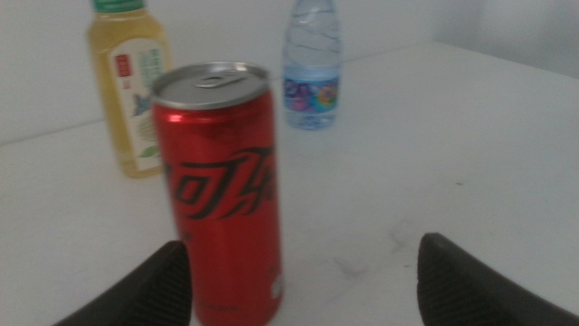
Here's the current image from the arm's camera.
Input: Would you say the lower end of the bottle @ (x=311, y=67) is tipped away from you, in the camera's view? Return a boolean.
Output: True
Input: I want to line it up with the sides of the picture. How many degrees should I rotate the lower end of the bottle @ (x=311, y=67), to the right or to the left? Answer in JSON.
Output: {"turn": "left", "degrees": 1}
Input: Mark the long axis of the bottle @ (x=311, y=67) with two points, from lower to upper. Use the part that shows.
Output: (x=312, y=129) and (x=309, y=0)
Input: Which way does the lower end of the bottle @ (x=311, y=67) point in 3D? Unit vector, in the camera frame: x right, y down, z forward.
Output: [0.05, 0.91, 0.42]
